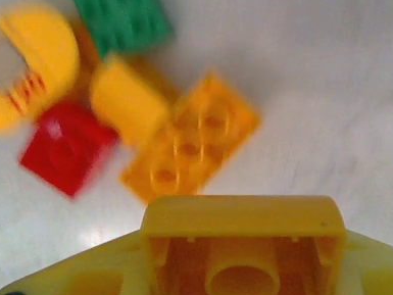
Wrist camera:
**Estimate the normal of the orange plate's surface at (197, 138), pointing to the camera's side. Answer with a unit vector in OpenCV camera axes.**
(-0.24, 0.21, -0.95)

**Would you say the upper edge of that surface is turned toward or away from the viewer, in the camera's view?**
toward

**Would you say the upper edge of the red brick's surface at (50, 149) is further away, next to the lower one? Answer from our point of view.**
nope

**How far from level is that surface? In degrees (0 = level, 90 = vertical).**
5 degrees

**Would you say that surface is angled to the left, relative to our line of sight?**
yep

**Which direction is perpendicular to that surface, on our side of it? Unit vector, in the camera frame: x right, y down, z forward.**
(-0.15, 0.30, -0.94)

